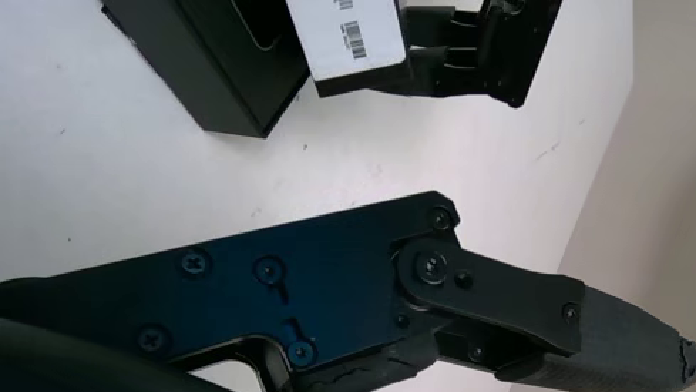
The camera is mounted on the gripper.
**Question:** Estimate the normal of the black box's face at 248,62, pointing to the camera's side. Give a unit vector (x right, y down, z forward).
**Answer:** [0.82, 0.19, -0.54]

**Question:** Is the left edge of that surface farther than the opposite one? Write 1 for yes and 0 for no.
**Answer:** 0

